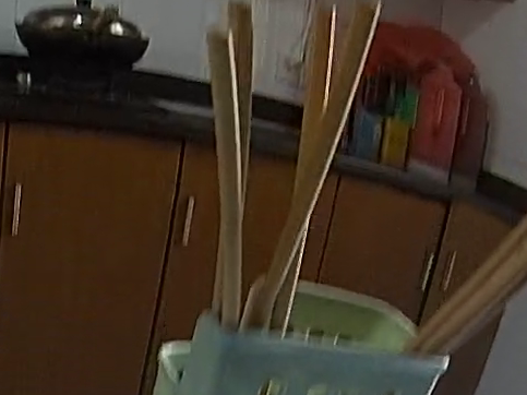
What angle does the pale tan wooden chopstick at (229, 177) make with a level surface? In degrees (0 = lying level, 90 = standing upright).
59°.
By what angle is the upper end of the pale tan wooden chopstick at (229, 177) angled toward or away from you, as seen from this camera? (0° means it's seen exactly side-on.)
38° toward.
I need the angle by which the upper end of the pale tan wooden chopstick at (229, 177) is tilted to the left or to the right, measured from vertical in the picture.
2° left.
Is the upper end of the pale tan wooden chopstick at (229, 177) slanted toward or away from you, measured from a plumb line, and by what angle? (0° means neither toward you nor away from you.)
30° toward.
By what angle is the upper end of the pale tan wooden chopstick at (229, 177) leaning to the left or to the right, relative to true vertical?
11° left.
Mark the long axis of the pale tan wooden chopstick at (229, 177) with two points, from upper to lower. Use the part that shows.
(218, 28) and (228, 326)
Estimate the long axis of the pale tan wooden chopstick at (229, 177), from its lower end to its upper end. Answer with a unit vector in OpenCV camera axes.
x=0.05, y=-0.80, z=-0.60
